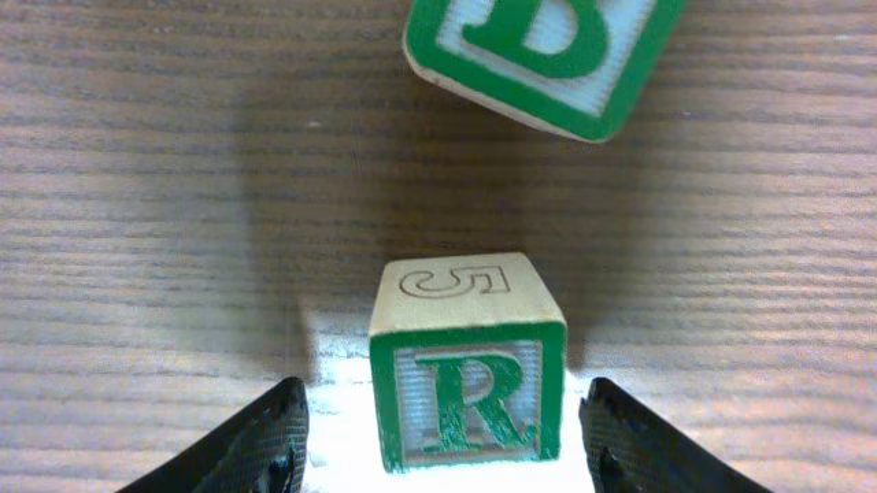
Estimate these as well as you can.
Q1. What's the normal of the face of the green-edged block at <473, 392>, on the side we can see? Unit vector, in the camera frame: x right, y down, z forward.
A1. (0.00, 0.27, -0.96)

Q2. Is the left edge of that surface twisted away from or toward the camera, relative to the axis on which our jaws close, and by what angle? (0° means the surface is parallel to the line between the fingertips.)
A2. 1 deg toward the camera

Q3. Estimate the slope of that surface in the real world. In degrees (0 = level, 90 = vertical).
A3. 3 deg

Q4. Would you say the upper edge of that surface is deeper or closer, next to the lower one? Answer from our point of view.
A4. Closer

